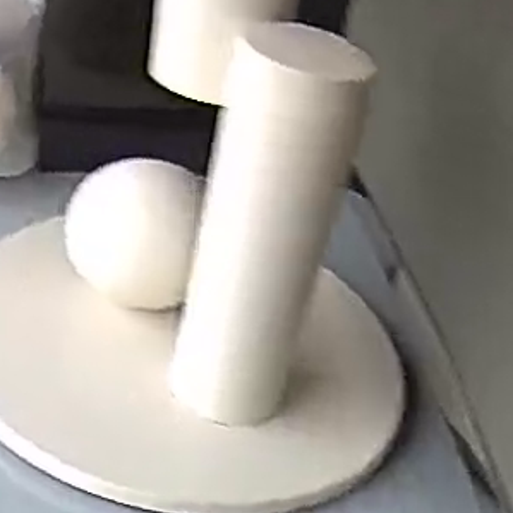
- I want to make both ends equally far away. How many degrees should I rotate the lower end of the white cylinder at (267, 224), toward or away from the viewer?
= turn it 37 degrees toward the viewer
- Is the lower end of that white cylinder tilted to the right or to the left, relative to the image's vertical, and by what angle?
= 14 degrees left
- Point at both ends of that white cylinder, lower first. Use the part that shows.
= (216, 421) and (314, 29)
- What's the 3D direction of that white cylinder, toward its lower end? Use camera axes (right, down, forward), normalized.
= [-0.21, 0.77, 0.60]
